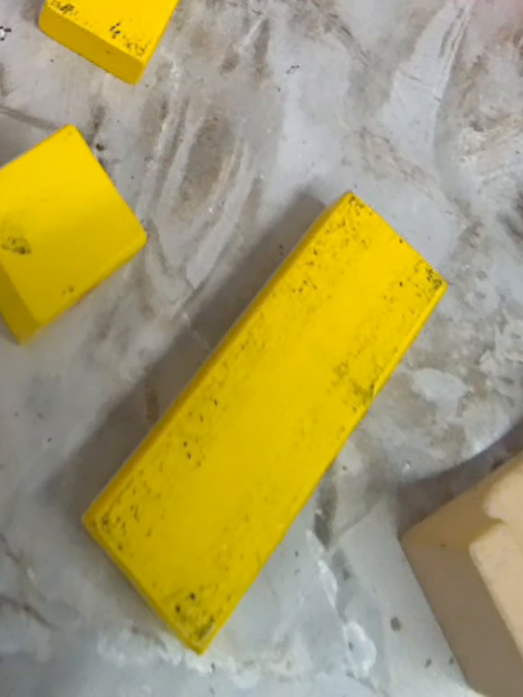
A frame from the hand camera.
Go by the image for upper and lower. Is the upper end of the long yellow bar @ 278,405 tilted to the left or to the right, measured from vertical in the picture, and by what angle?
Right by 35 deg
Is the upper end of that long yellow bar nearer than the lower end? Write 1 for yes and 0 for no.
0
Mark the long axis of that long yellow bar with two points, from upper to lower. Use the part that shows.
398,231 and 144,598
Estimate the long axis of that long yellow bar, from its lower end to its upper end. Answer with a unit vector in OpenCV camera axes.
[0.61, -0.72, 0.31]
